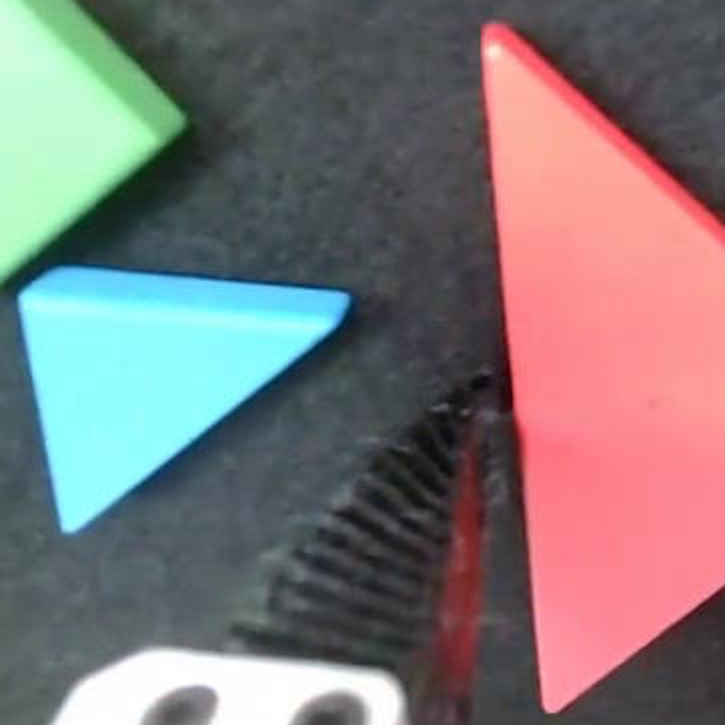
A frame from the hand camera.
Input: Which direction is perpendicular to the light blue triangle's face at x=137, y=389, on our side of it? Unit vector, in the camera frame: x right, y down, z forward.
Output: (-0.20, 0.50, -0.84)
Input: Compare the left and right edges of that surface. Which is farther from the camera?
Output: The left edge
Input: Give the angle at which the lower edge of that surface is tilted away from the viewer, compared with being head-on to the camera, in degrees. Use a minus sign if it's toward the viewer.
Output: 34
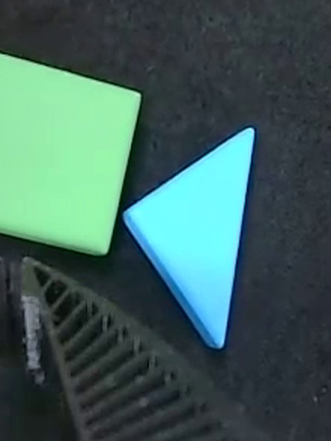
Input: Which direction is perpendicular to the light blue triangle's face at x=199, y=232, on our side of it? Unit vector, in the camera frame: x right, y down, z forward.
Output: (0.27, -0.09, -0.96)
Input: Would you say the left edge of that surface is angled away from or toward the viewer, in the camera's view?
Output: Toward the viewer
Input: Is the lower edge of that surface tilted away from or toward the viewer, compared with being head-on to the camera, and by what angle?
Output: 5° toward the viewer
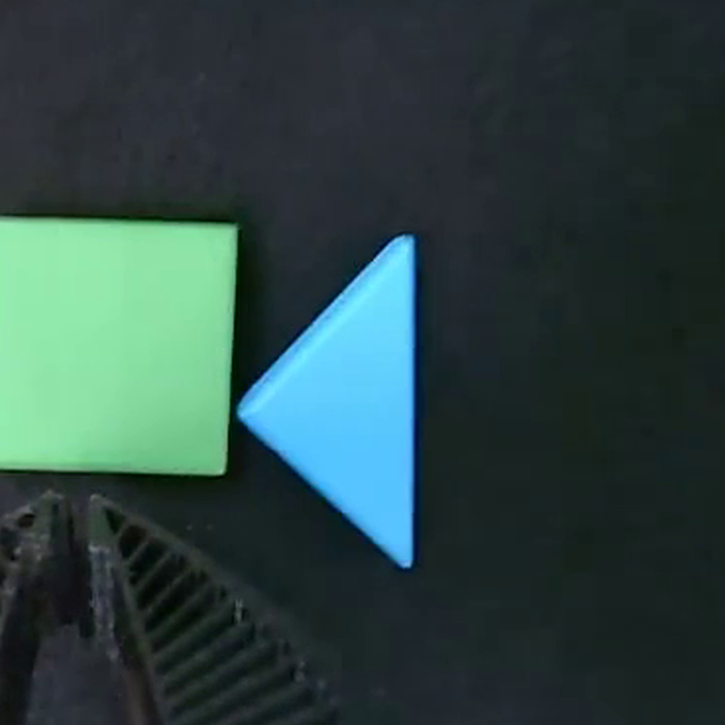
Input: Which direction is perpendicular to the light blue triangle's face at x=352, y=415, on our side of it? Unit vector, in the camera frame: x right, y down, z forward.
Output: (0.22, 0.12, -0.97)
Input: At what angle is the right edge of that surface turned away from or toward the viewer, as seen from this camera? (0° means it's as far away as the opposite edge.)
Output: 12° away from the viewer
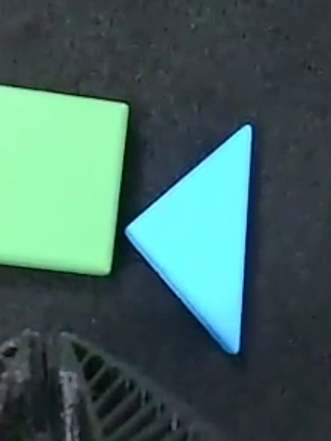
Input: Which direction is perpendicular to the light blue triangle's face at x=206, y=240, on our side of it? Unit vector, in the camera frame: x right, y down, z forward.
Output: (0.14, -0.12, -0.98)
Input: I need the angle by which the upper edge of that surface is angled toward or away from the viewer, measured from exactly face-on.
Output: 6° away from the viewer
